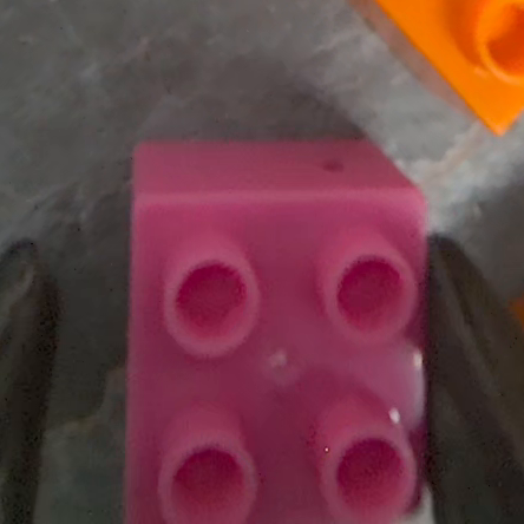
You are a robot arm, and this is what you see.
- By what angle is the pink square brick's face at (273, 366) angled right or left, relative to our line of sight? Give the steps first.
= Normal (right, down, forward): [0.14, 0.39, -0.91]
Result: 10 degrees right
